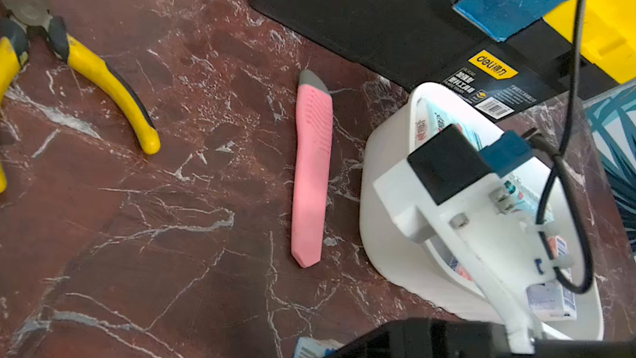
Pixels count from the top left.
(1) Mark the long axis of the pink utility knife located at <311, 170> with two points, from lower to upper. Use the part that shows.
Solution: <306, 267> and <317, 69>
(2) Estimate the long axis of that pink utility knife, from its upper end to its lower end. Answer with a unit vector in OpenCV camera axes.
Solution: x=-0.04, y=0.91, z=-0.41
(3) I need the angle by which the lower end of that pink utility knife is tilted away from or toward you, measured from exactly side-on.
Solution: 27° toward me
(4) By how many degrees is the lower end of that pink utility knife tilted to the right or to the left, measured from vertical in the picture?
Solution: 3° to the left
